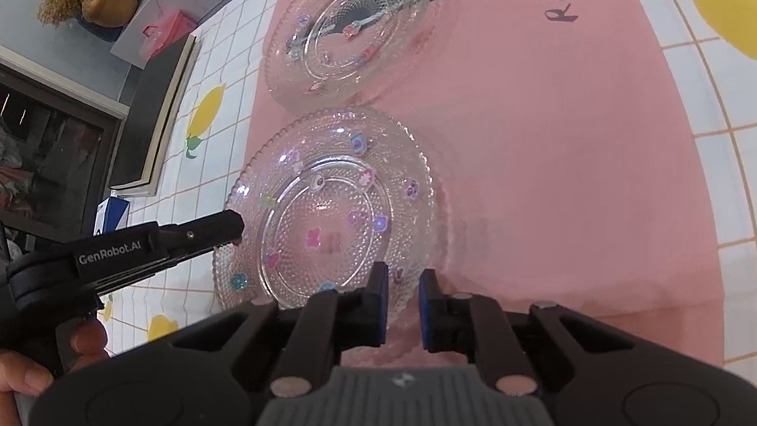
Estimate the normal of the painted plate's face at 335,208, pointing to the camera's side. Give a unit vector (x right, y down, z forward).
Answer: [-0.44, -0.22, -0.87]
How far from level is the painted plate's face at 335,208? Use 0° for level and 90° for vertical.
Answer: 8 degrees
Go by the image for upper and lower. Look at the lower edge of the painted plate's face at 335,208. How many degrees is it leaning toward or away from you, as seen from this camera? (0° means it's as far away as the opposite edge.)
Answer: 16 degrees toward me
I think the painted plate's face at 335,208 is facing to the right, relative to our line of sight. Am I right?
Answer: No
